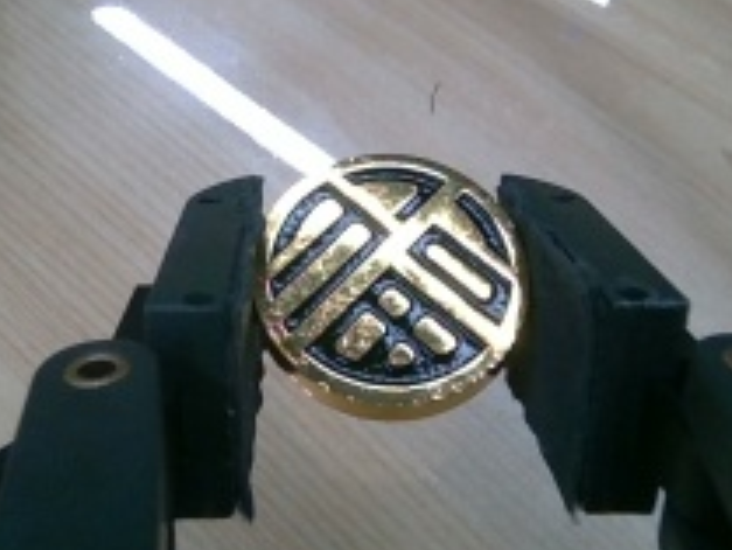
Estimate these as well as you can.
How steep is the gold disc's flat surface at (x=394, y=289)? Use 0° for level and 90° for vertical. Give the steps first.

Normal (right, down, forward): [-0.01, -0.38, -0.93]
Up: [0.05, -0.38, -0.92]
Result: 4°.

